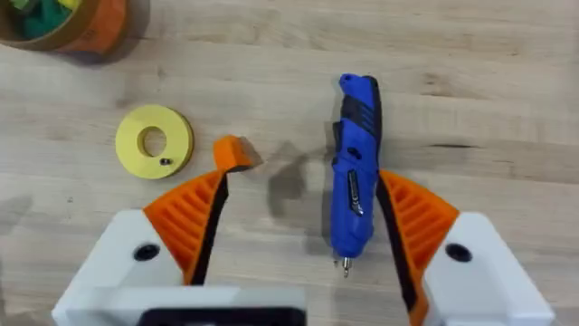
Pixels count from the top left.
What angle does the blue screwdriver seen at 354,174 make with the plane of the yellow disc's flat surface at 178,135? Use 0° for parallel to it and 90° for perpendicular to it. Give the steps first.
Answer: Ends: upper 363,74; lower 344,276
Axis, lower to upper (right, down, forward): [0.10, -0.99, 0.02]
Other normal: [-0.06, 0.01, -1.00]
Result: 2 degrees
